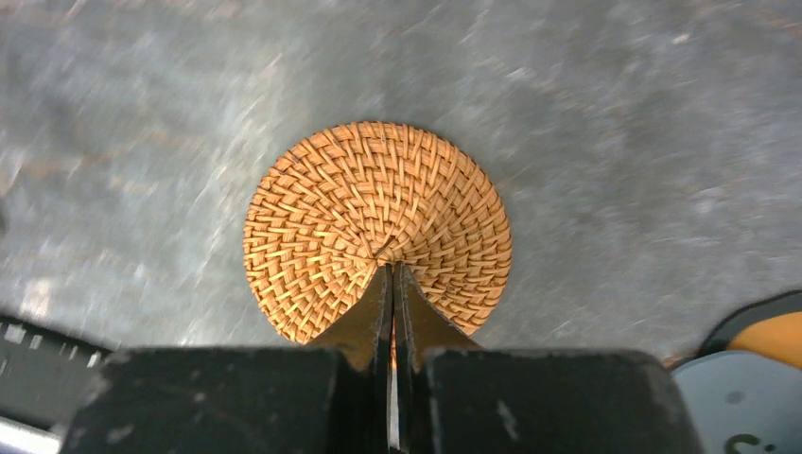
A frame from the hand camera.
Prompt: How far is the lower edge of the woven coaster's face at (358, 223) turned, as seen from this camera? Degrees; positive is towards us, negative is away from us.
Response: -10

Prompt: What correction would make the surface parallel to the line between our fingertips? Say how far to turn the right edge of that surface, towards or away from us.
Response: turn it away from us by 1 degree

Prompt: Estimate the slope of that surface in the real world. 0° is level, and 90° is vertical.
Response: 4 degrees

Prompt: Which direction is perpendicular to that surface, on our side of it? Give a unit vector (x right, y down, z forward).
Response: x=-0.01, y=0.19, z=-0.98

